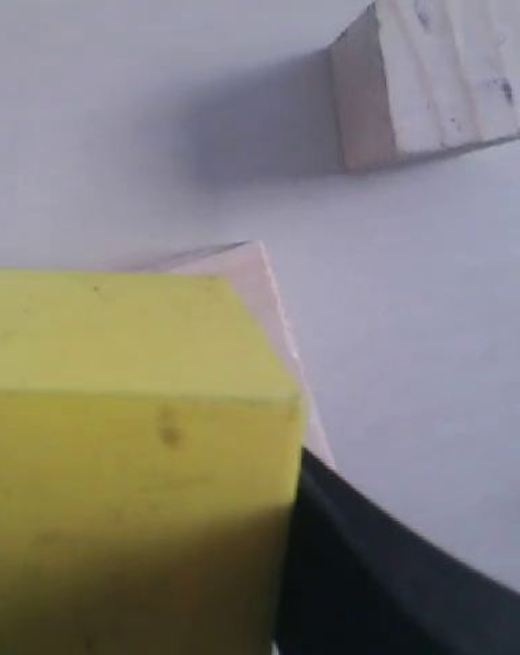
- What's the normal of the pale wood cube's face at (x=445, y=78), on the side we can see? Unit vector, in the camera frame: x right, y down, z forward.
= x=0.27, y=0.08, z=-0.96
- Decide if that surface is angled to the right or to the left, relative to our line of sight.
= to the right
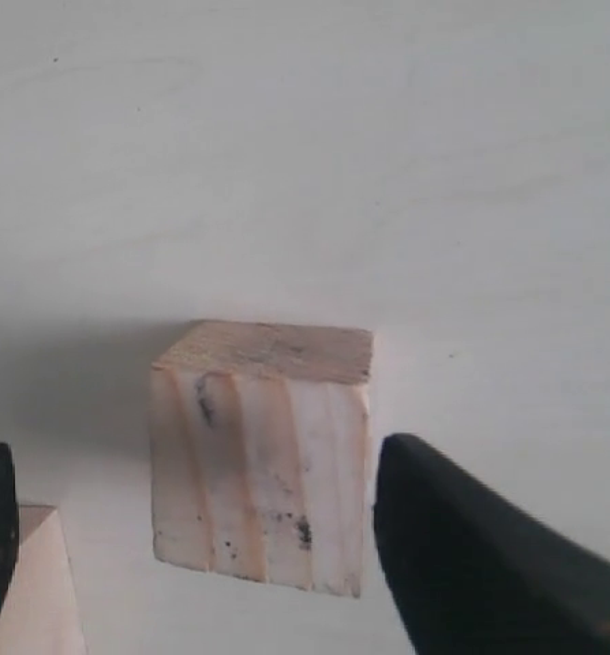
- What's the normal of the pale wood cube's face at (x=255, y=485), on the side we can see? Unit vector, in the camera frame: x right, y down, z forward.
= x=-0.13, y=0.23, z=-0.97
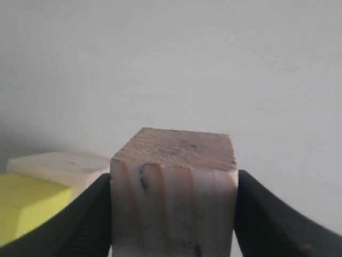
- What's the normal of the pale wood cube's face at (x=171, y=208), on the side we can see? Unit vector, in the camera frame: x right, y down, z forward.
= x=-0.15, y=0.27, z=-0.95
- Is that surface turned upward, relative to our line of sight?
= no
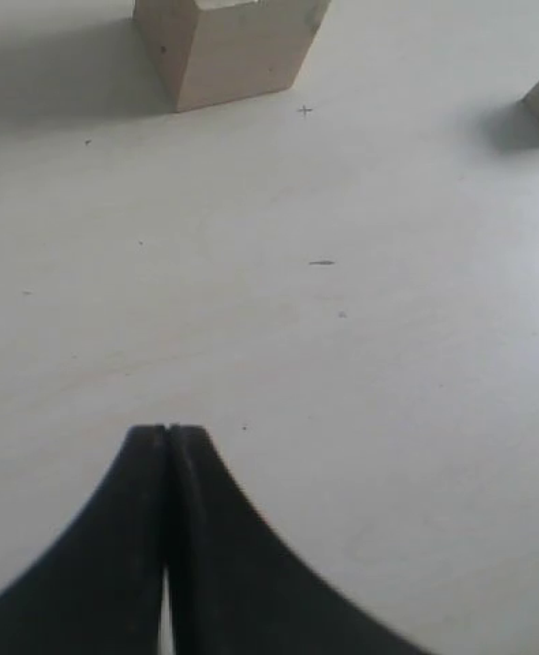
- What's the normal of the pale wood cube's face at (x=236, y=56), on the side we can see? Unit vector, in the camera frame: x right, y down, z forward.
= x=0.37, y=0.89, z=-0.25
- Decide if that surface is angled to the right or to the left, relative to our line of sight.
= to the right
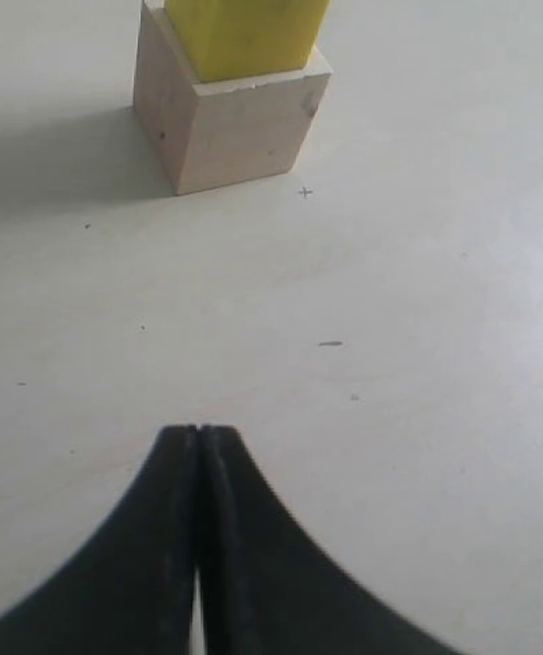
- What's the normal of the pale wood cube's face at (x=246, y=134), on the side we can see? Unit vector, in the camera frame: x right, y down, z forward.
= x=0.41, y=0.84, z=-0.36
